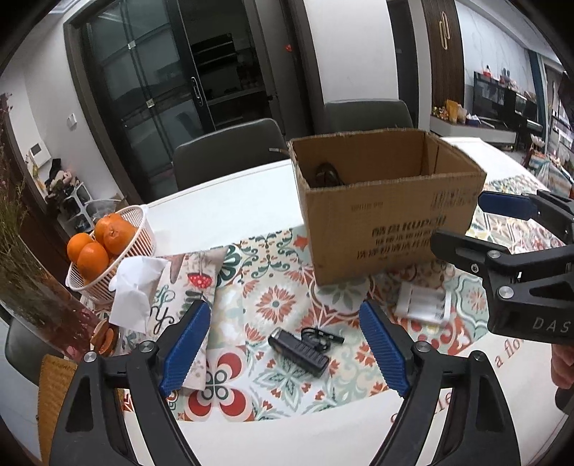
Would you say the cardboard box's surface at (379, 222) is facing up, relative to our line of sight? No.
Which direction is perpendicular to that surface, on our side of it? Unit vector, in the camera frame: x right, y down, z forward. (0.07, 0.68, -0.73)
